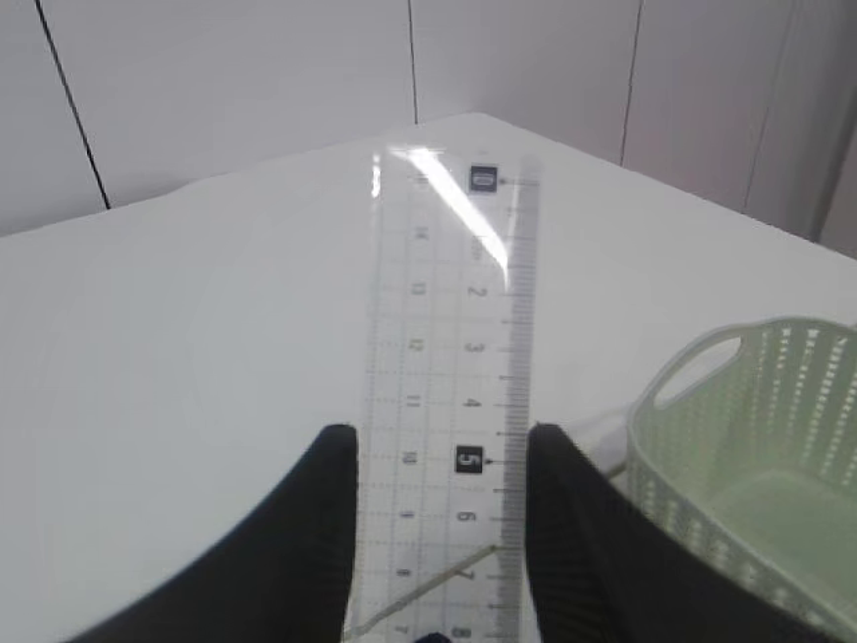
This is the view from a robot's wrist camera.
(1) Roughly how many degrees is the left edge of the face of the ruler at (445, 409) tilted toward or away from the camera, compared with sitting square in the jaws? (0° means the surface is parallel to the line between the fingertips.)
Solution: Away from the camera by 1°.
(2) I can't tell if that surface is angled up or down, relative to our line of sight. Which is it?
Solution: Down.
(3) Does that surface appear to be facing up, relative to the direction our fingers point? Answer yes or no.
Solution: Yes.
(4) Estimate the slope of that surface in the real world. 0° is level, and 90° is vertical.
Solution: 61°.
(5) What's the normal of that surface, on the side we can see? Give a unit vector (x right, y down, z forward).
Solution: (-0.01, 0.10, -0.99)
